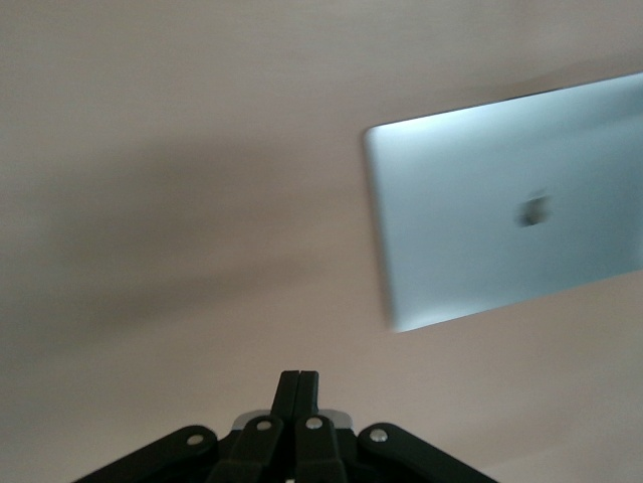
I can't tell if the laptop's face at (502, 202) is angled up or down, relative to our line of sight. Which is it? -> Down
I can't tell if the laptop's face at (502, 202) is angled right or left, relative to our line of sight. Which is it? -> Right
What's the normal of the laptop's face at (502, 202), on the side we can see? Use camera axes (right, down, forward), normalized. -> (0.17, 0.36, -0.92)
